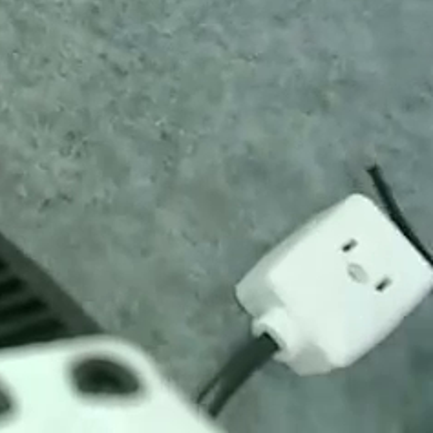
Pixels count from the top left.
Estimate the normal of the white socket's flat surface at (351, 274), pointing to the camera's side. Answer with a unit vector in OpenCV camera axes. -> (0.54, -0.37, -0.75)
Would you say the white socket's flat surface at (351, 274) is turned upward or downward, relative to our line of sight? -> up
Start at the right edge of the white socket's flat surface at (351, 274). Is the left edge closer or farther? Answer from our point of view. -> closer
